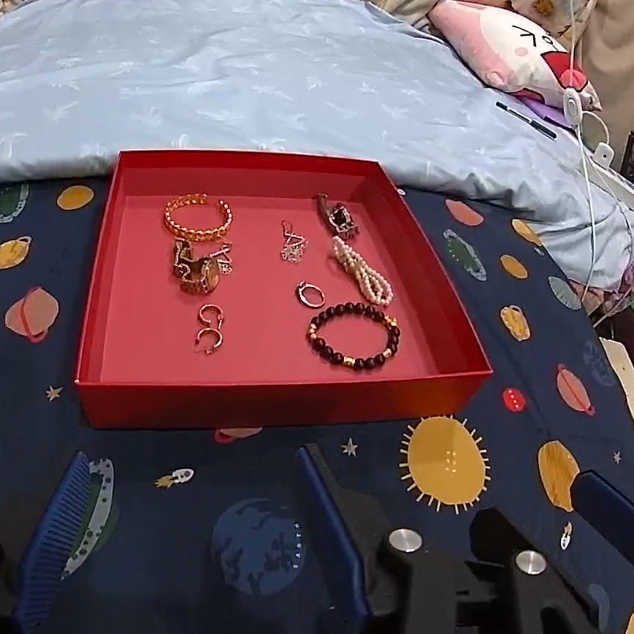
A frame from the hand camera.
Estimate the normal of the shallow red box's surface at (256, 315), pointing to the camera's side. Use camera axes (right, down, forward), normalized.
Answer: [0.23, -0.65, -0.73]
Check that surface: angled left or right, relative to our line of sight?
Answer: right
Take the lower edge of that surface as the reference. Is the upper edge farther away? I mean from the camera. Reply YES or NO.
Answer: YES
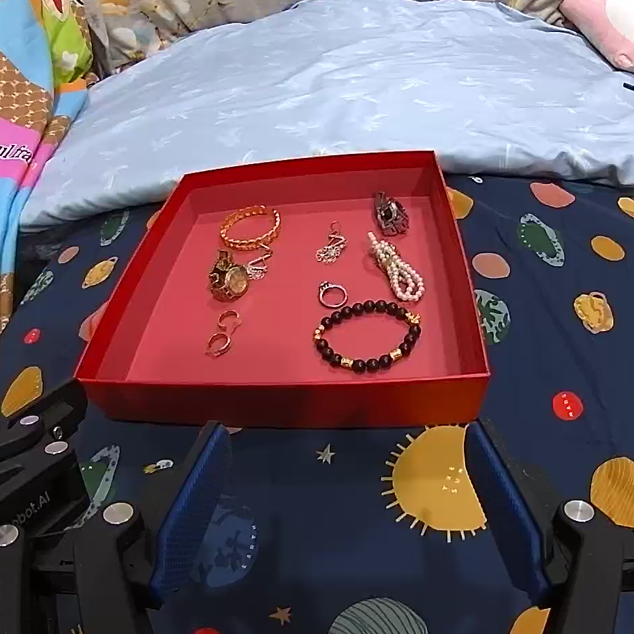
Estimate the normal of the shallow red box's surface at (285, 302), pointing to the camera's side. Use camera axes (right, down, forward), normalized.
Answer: [-0.16, -0.65, -0.74]
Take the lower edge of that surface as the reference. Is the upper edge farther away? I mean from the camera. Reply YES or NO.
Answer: YES
